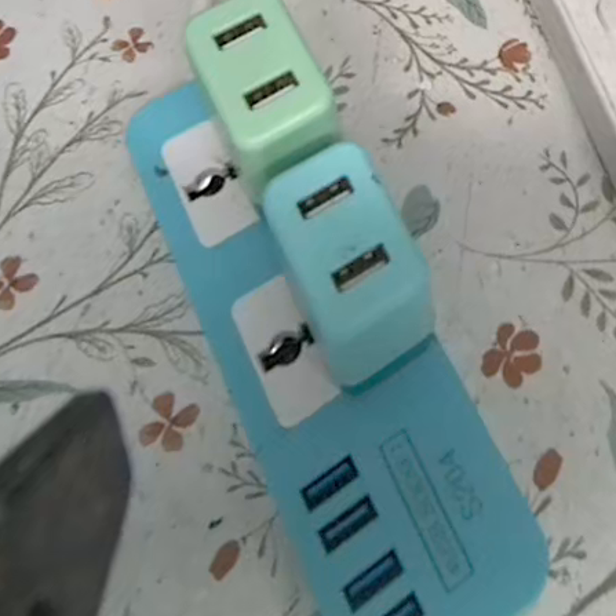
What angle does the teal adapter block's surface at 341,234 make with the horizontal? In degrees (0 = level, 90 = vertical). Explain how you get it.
Normal (right, down, forward): x=-0.15, y=-0.29, z=-0.94
Up: x=-0.13, y=-0.30, z=-0.94
Result: 1°
